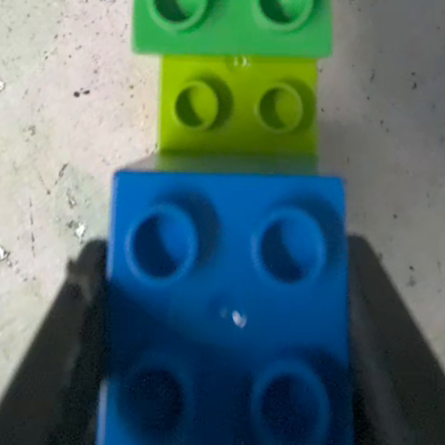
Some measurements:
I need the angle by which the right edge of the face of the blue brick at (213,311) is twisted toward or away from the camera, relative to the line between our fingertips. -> 4° toward the camera
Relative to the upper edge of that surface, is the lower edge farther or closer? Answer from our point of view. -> farther
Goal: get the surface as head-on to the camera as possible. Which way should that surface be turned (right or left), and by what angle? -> turn it 4° right
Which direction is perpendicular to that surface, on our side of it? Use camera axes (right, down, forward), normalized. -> (-0.05, 0.26, -0.97)
